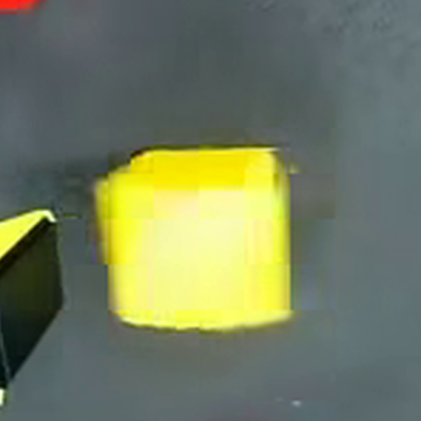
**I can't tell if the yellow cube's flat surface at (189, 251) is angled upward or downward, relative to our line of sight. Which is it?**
Down.

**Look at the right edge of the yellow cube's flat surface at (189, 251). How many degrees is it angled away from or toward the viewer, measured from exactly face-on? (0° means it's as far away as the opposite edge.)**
Toward by 5 deg.

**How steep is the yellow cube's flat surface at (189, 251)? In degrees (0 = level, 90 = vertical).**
1 deg.

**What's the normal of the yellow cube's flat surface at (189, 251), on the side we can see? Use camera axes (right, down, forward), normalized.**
[-0.05, 0.33, -0.94]

